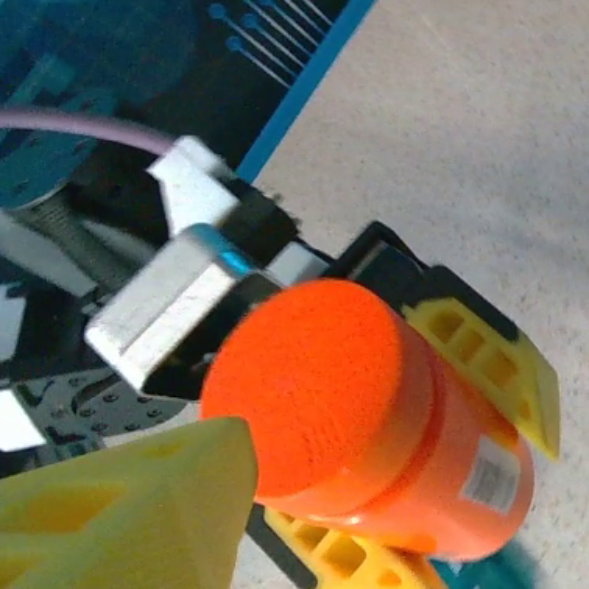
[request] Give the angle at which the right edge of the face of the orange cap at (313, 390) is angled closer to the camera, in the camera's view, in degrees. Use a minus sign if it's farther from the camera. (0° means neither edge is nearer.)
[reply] 29
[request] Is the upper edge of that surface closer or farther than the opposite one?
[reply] Farther.
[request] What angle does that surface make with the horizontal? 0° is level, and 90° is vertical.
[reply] 18 degrees.
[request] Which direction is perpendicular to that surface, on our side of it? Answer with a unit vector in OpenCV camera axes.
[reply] x=-0.47, y=-0.48, z=-0.74
